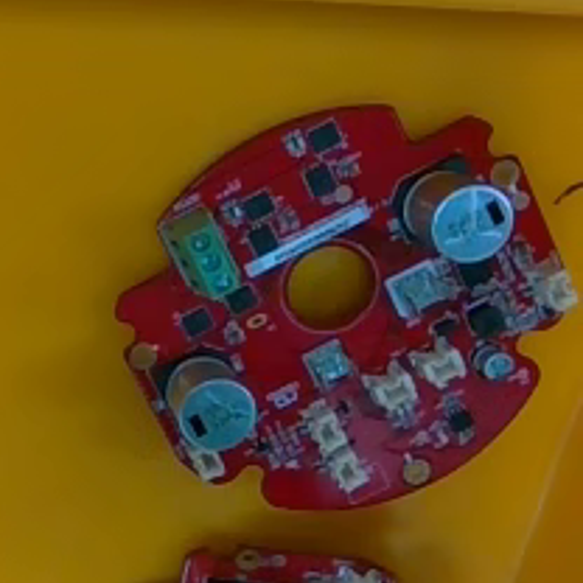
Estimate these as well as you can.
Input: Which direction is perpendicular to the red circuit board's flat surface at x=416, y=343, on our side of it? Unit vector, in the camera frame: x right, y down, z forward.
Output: [0.29, 0.27, -0.92]
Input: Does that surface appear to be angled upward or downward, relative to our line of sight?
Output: Downward
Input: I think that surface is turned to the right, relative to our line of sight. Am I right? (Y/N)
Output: Y
